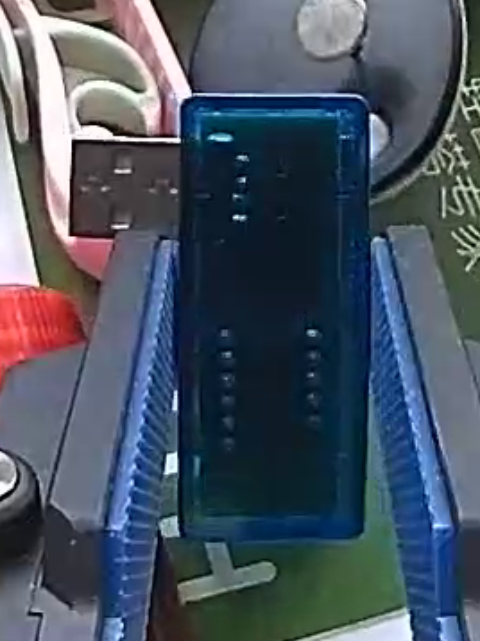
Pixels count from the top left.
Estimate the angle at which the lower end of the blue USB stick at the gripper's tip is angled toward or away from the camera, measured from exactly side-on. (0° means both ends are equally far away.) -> 5 degrees away
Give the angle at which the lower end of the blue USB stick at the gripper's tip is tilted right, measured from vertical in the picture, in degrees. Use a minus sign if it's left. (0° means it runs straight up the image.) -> 0
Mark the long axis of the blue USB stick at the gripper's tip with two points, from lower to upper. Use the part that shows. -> [275, 543] and [275, 97]
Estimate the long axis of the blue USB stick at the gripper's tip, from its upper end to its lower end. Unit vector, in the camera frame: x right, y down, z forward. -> [0.00, 1.00, 0.08]
